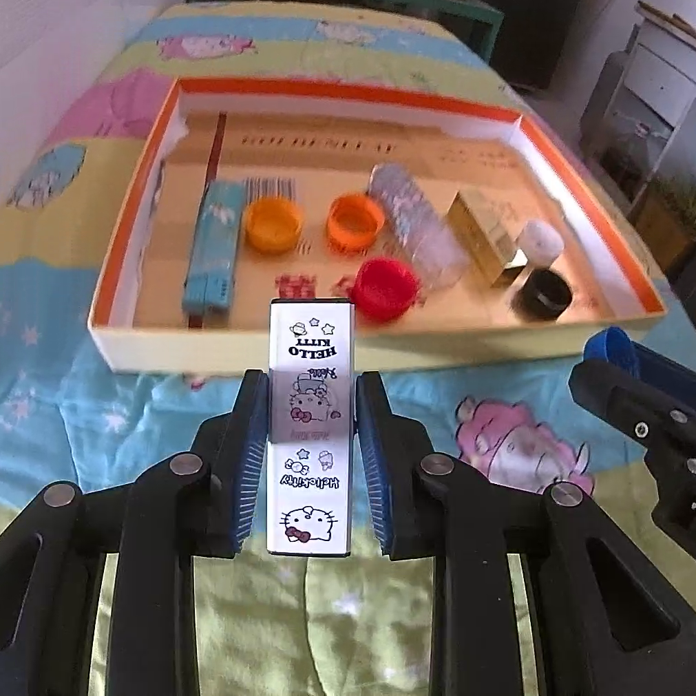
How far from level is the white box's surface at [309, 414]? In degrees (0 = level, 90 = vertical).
25°

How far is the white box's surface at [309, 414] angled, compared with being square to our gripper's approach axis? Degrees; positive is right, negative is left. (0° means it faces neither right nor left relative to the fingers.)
-3

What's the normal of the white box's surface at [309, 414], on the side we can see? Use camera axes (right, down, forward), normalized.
(0.05, -0.14, -0.99)

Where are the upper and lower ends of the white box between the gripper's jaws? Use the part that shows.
[311, 291] and [309, 558]

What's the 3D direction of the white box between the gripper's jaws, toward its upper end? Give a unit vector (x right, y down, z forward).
(-0.01, -0.99, 0.14)

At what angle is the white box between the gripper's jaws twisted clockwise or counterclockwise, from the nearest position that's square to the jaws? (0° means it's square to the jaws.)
0°

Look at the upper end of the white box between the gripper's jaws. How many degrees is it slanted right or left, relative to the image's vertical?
0°

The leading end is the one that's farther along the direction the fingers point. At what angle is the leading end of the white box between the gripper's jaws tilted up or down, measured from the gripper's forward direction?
up by 57°

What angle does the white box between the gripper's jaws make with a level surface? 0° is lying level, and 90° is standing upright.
23°

